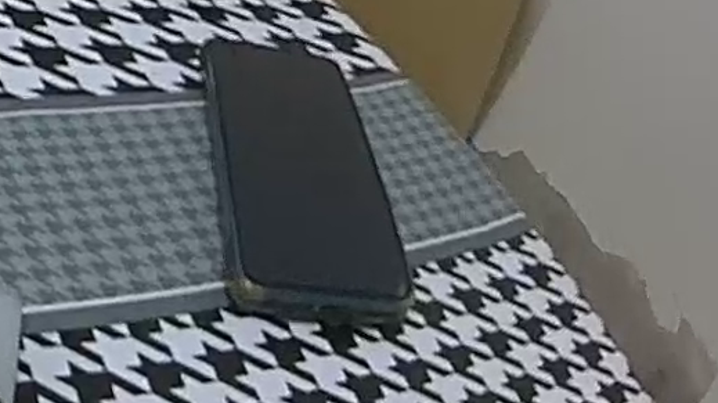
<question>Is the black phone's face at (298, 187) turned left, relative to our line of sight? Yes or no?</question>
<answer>no</answer>
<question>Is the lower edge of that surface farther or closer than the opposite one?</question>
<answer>closer</answer>
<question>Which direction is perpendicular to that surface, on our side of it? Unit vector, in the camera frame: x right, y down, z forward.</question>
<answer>[0.38, -0.73, -0.56]</answer>
